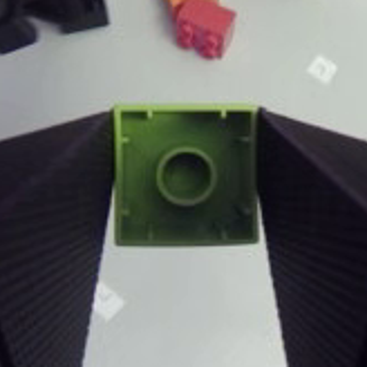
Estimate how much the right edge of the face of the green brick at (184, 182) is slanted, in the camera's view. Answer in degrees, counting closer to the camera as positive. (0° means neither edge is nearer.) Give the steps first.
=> Normal (right, down, forward): (0.07, 0.21, -0.98)
Result: -4
